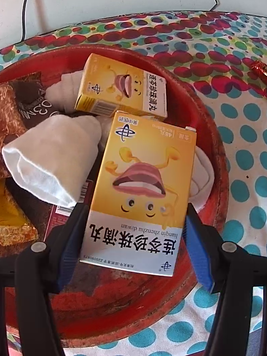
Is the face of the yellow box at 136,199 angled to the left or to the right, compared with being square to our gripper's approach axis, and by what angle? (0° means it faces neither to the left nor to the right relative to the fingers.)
right by 6 deg
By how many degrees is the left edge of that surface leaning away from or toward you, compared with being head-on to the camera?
toward by 7 deg
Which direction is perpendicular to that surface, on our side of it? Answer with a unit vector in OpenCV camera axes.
x=0.10, y=-0.21, z=-0.97
